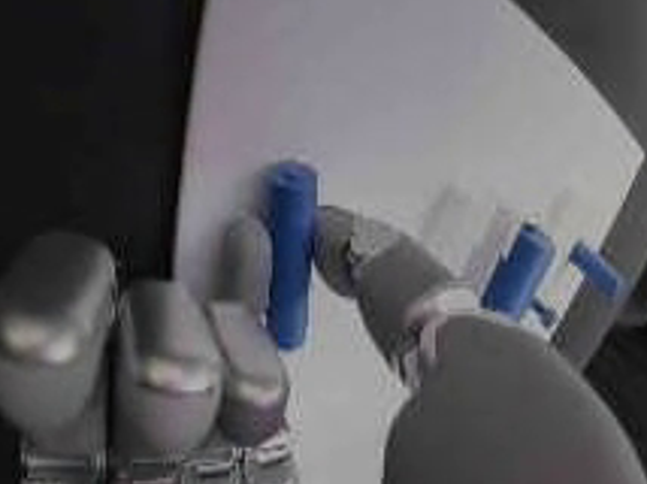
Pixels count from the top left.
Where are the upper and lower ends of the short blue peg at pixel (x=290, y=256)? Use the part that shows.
(x=291, y=161) and (x=291, y=349)
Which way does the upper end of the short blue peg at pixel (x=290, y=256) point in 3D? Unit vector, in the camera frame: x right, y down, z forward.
[0.05, -0.86, -0.52]
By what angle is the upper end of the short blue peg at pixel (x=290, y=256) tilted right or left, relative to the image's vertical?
0°
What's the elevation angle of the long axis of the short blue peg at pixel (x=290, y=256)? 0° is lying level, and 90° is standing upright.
2°
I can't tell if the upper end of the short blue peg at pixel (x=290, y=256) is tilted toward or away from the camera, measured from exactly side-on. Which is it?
Toward the camera
